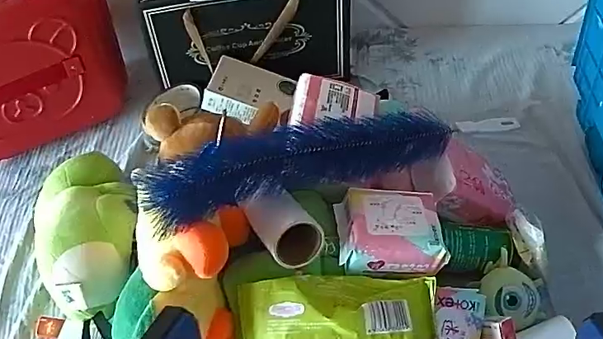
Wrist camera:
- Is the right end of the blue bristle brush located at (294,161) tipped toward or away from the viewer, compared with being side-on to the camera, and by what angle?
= 32 deg away from the viewer.
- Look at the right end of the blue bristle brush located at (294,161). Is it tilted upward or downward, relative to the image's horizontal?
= Upward.
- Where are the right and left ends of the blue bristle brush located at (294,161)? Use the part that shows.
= (452,127) and (138,196)
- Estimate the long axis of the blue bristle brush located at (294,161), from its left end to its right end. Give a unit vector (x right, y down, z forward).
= x=0.85, y=-0.19, z=0.49
